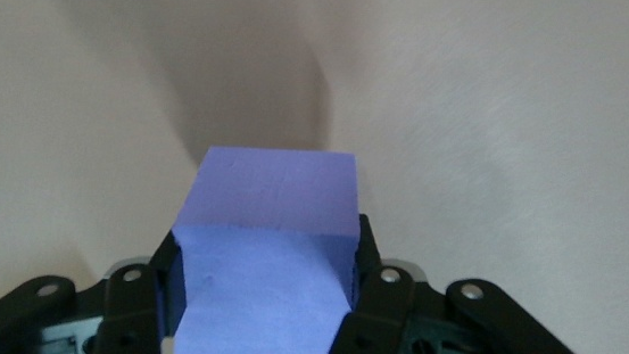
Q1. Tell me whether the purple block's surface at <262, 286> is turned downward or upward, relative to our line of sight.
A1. downward

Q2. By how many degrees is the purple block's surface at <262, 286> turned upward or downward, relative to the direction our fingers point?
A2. downward by 10 degrees

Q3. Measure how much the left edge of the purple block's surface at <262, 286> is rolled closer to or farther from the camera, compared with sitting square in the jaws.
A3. farther from the camera by 2 degrees

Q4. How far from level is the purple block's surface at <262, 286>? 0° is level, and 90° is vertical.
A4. 5 degrees

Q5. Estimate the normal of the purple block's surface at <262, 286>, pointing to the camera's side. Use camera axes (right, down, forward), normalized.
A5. x=-0.01, y=0.44, z=-0.90

